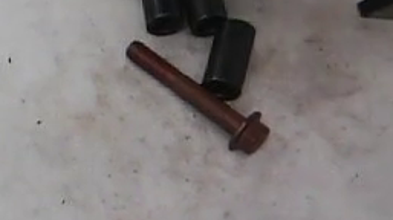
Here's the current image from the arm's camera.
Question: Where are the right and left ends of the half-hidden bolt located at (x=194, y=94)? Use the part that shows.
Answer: (x=263, y=143) and (x=128, y=47)

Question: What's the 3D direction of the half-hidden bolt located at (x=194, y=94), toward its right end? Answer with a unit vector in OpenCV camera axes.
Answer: x=0.76, y=0.57, z=-0.30

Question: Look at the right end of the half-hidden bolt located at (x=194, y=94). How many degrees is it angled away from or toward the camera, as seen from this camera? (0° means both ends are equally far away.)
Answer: Toward by 19°

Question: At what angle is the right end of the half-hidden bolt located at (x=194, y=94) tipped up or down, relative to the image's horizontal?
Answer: Down by 36°

